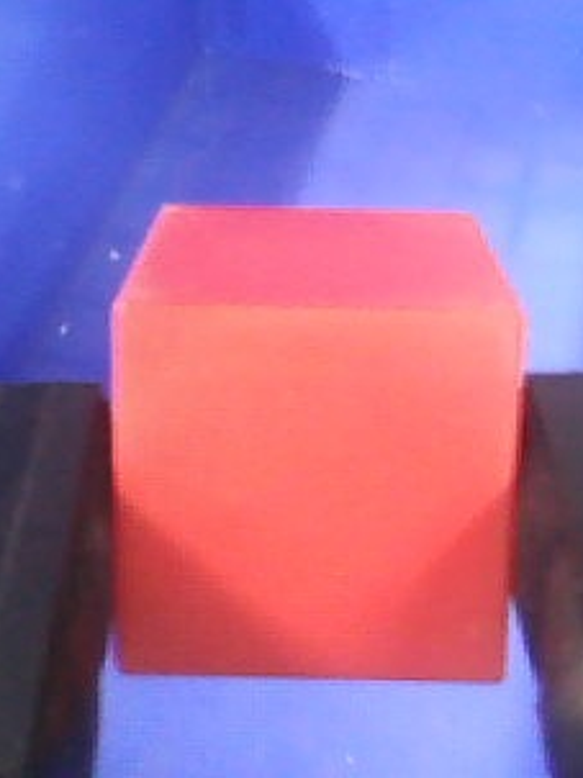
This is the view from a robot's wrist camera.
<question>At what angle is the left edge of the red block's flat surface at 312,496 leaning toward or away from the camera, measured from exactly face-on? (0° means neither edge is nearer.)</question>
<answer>1 degree toward.</answer>
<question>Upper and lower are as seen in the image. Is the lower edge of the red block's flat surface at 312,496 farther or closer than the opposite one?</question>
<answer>Farther.</answer>
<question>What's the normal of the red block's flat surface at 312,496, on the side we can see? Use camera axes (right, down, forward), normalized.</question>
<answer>x=0.01, y=0.47, z=-0.88</answer>
